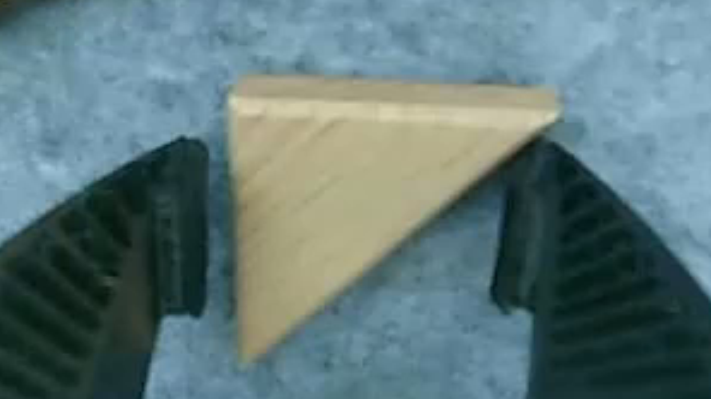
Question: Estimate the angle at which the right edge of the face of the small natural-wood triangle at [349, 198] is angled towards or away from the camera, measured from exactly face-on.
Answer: 4° towards the camera.

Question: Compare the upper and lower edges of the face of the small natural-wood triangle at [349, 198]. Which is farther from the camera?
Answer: The lower edge.

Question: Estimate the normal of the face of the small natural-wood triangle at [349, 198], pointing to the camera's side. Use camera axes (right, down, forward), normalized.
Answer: x=-0.06, y=0.48, z=-0.87

